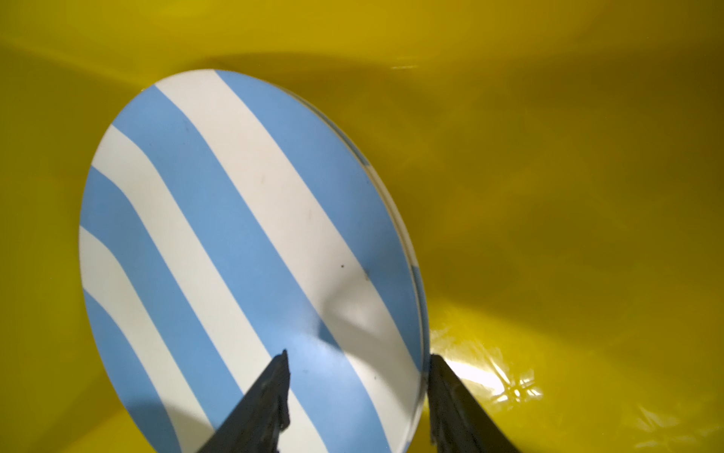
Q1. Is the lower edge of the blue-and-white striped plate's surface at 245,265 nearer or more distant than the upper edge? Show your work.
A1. Normal (right, down, forward): [-0.32, 0.16, -0.93]
Result: More distant.

